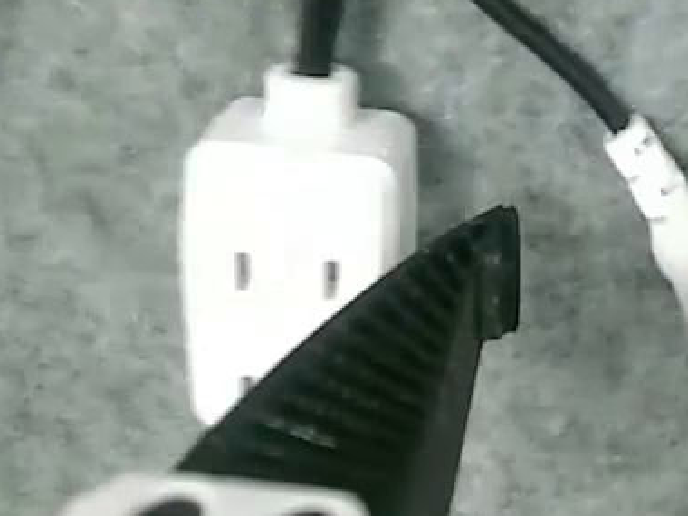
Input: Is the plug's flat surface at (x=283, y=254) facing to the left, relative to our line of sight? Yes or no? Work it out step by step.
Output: Normal (right, down, forward): (-0.23, 0.49, -0.84)
Result: yes
